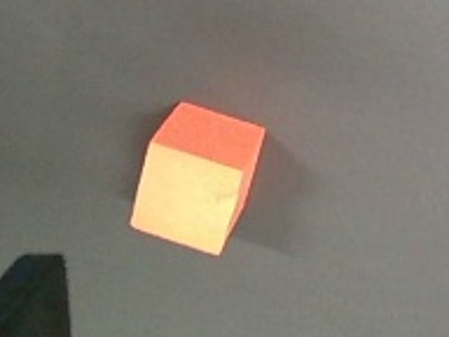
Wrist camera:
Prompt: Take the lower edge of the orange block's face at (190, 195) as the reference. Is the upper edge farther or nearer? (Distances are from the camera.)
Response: Nearer

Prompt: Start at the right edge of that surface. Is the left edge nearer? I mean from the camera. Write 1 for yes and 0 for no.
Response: 0

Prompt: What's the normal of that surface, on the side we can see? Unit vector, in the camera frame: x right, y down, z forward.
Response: [-0.21, 0.45, -0.87]

